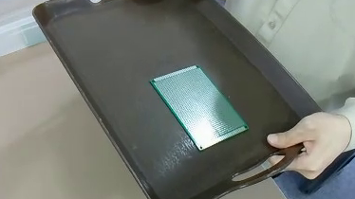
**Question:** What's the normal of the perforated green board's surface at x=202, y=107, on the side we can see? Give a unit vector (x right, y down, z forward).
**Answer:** x=0.17, y=-0.62, z=-0.76

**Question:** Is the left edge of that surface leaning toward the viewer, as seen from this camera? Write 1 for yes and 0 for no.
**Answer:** 1

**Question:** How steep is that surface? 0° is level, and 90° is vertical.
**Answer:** 4 degrees

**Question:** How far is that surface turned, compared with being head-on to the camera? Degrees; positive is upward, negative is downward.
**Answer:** 38

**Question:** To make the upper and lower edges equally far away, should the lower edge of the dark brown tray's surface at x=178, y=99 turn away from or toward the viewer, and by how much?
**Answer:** turn it away from the viewer by 39 degrees

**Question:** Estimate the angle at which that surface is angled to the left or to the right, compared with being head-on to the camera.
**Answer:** to the right by 13 degrees

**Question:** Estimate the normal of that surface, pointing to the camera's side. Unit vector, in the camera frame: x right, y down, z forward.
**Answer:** x=0.18, y=-0.62, z=-0.76

